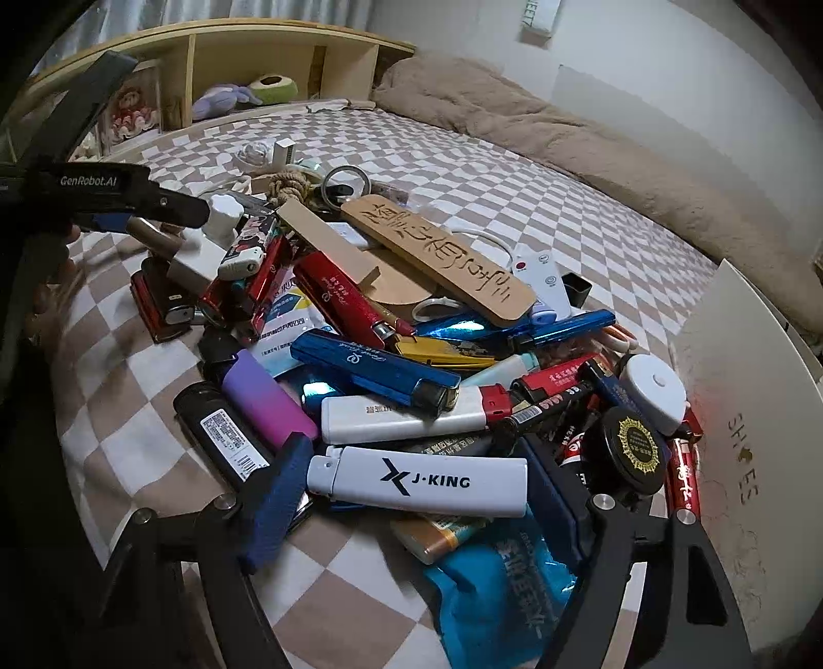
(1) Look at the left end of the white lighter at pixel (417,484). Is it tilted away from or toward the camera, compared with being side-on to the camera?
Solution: Away from the camera
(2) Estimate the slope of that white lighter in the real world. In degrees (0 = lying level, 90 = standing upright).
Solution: 18 degrees
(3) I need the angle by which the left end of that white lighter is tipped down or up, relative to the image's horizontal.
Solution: 6 degrees up
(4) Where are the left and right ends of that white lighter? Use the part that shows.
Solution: (308,468) and (527,489)
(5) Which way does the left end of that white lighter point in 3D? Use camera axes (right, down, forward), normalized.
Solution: x=-0.98, y=-0.03, z=0.18
